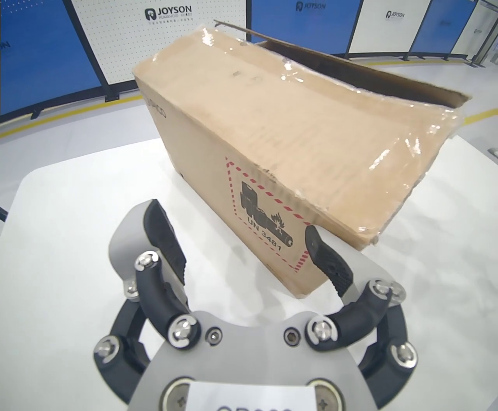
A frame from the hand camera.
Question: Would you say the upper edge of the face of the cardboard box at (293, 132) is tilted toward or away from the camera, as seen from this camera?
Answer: Away.

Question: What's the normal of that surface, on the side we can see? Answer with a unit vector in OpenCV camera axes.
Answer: x=-0.12, y=-0.44, z=-0.89

